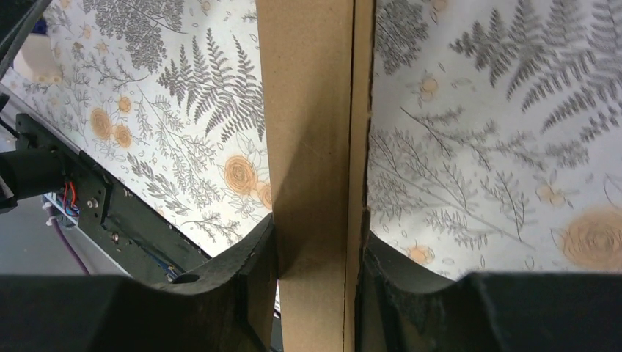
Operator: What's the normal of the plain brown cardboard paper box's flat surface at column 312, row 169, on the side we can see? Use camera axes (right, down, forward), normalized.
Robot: (-0.35, 0.35, -0.87)
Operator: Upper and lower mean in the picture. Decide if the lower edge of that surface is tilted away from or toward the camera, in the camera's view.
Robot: away
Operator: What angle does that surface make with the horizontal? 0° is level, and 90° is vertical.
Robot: 9°
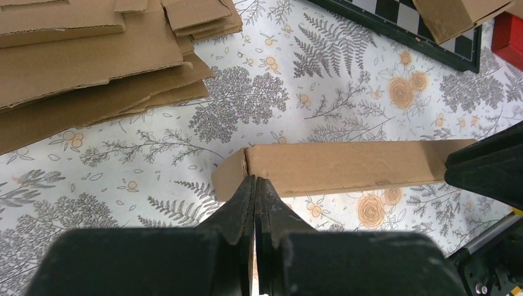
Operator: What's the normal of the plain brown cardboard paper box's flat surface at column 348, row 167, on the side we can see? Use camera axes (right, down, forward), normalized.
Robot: (0.30, -0.24, -0.92)
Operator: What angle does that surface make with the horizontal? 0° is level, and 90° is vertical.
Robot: 7°
